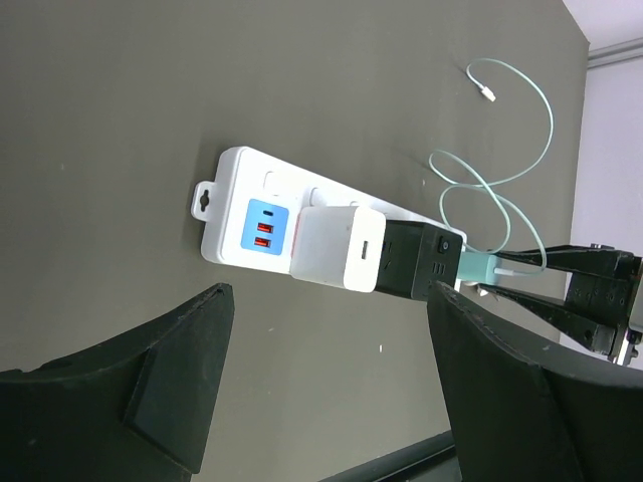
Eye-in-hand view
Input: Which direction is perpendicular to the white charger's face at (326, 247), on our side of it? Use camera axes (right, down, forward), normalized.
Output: x=-0.72, y=-0.17, z=-0.67
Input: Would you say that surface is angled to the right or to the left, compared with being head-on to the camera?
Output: Left
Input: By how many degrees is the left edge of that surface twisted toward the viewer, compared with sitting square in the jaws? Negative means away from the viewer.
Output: -44
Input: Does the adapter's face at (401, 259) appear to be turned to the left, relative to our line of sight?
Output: Yep
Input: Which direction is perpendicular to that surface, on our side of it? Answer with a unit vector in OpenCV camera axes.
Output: x=-0.71, y=-0.16, z=-0.68
